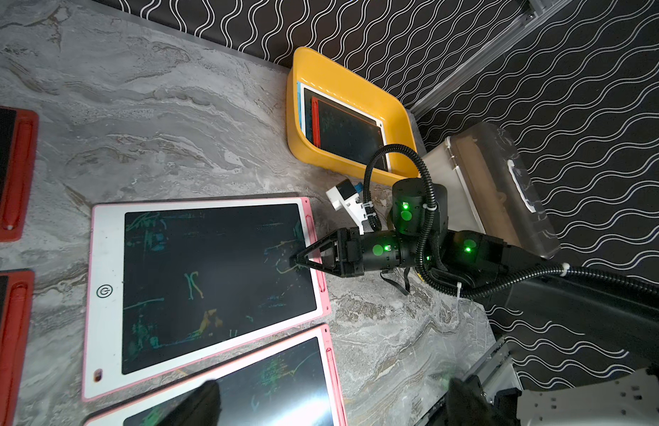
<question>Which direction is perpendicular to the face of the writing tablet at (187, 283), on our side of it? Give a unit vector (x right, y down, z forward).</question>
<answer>[0.53, -0.18, -0.83]</answer>
